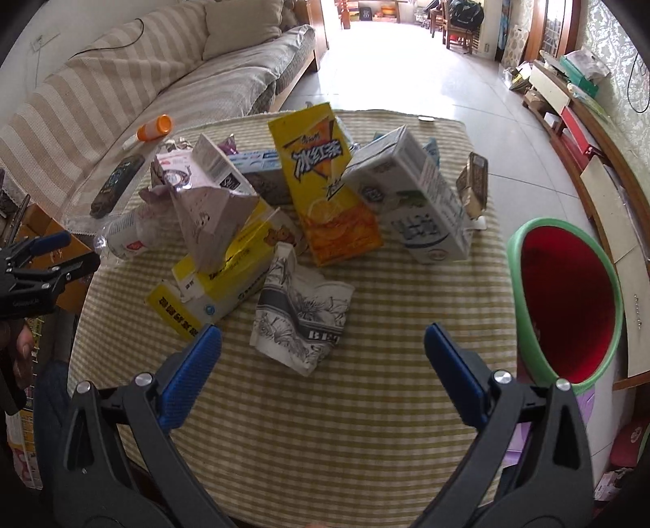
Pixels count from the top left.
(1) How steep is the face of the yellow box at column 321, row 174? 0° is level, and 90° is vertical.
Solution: 36°
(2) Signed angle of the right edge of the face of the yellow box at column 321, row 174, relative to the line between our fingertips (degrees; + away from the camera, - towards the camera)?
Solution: -3
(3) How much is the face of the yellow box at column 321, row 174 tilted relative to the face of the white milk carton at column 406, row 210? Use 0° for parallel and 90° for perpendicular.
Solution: 60°
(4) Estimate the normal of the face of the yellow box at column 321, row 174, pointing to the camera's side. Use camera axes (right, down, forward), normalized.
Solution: x=-0.05, y=0.16, z=-0.99
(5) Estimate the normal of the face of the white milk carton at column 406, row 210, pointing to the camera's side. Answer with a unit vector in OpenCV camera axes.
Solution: x=-0.43, y=0.83, z=-0.35
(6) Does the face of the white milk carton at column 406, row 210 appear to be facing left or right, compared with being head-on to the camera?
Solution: left
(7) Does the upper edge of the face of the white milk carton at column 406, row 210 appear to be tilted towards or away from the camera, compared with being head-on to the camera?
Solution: towards the camera
